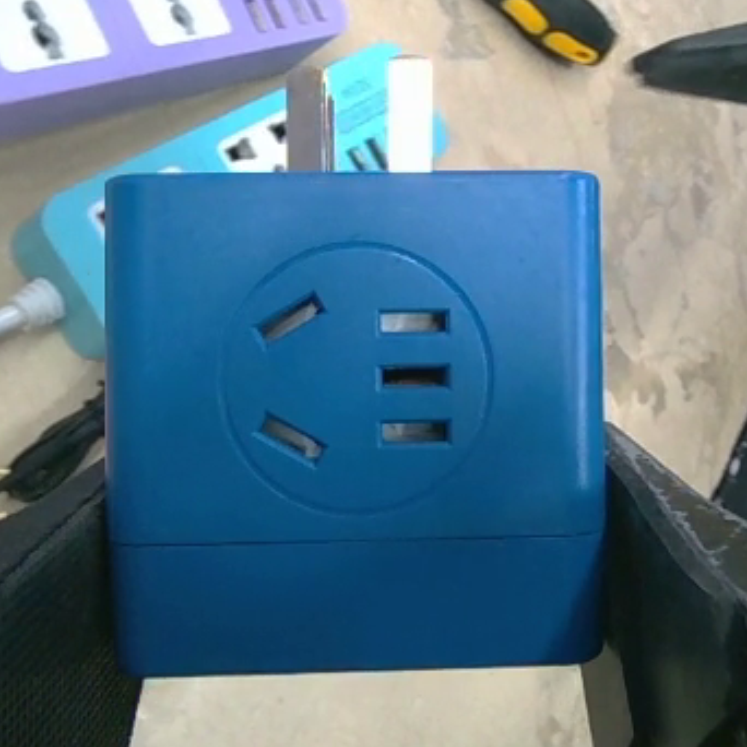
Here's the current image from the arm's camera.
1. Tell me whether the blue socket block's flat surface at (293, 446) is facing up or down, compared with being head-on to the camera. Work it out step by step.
Normal (right, down, forward): [0.00, 0.09, -1.00]
Result: Down
